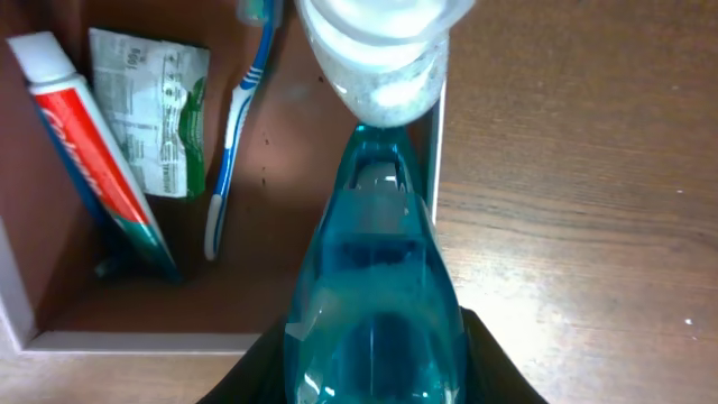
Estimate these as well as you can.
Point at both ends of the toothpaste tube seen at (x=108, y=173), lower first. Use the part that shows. (x=174, y=284) and (x=24, y=35)
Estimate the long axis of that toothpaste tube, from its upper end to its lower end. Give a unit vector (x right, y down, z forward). (0.10, 0.80, 0.60)
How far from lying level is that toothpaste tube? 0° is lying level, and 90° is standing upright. 18°.
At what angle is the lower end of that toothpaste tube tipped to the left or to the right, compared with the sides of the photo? Right by 31°.
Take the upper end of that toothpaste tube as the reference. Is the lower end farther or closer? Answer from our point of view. Farther.
